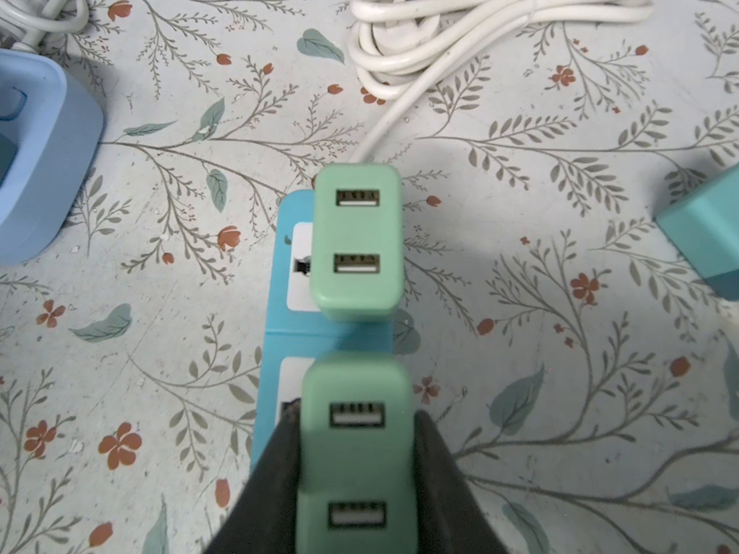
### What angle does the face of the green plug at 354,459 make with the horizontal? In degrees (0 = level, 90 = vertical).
6°.

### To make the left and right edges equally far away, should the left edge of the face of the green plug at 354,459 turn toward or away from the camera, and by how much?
Turn it 2° away from the camera.

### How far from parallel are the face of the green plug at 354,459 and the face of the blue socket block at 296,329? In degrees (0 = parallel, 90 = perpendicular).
6°.

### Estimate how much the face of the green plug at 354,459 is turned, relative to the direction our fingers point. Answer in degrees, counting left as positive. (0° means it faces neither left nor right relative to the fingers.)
-3

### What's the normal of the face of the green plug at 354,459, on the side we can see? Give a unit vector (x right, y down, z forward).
[0.08, -0.11, -0.99]

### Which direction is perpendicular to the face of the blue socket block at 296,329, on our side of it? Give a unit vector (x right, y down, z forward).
[-0.02, -0.17, -0.99]

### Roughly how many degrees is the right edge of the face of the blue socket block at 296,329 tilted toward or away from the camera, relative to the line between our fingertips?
3° toward the camera.

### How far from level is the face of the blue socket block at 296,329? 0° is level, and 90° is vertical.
2°.

